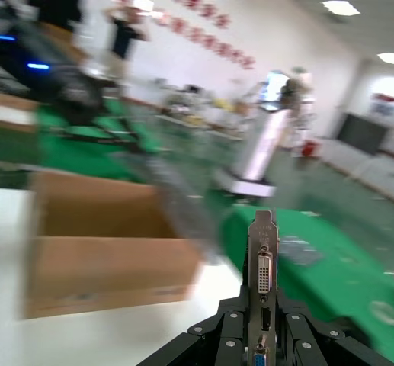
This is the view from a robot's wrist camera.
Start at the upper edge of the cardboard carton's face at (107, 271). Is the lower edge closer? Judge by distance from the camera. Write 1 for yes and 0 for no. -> 0
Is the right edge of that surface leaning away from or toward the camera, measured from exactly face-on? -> Away from the camera.
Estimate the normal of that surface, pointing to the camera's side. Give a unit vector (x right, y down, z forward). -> [0.39, 0.46, -0.80]
